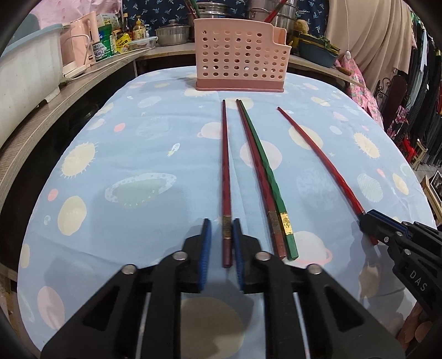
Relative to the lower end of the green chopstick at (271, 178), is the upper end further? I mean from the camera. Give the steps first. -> Ends: upper (239, 99); lower (295, 259)
Axis, lower to upper (right, down, forward): x=-0.10, y=-0.78, z=0.62
Result: yes
